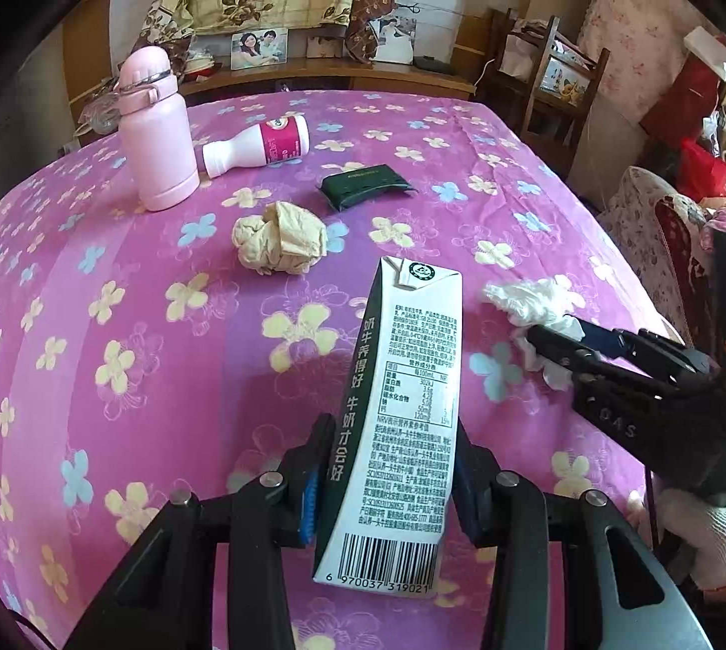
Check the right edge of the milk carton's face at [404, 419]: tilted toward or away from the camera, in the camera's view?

away

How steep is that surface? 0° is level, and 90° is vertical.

1 degree

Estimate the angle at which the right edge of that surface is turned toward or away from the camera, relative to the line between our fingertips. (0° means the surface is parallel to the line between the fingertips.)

8 degrees away

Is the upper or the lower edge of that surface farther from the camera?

upper

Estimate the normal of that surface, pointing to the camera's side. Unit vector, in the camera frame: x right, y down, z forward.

[0.10, -0.55, -0.83]

